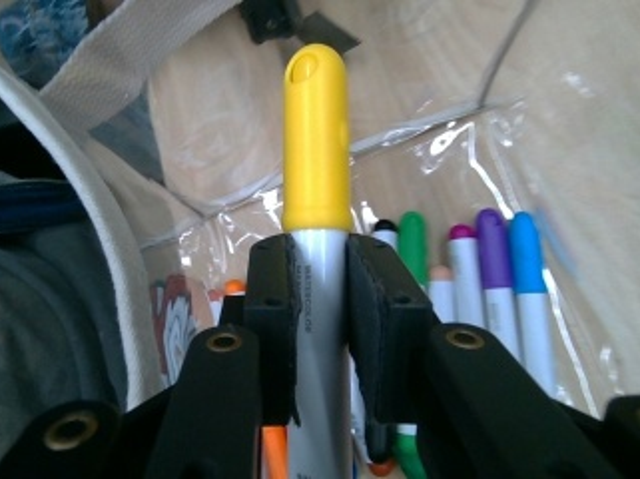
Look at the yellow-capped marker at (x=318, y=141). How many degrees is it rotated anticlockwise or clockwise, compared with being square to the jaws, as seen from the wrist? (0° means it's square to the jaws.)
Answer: 0 degrees.
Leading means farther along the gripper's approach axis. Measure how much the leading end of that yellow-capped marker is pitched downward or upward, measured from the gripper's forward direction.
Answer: Up by 62 degrees.
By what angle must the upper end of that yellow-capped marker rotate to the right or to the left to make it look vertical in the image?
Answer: Turn it right by 1 degree.
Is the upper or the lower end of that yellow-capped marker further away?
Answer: Upper.
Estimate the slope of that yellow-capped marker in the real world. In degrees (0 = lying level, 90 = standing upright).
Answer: 1 degree.
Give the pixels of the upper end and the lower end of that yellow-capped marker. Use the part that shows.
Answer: (x=316, y=44) and (x=319, y=231)
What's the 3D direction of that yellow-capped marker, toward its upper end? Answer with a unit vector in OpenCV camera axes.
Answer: [-0.01, -0.98, 0.18]
